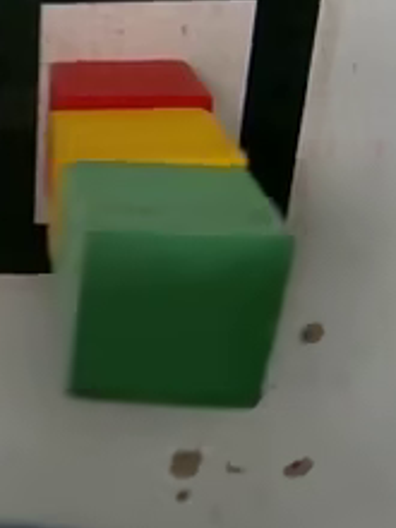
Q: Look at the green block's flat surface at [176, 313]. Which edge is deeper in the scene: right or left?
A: Right.
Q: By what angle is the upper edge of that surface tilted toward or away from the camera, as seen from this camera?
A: Toward by 27 deg.
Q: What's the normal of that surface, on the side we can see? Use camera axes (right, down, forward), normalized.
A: (0.23, 0.39, -0.89)
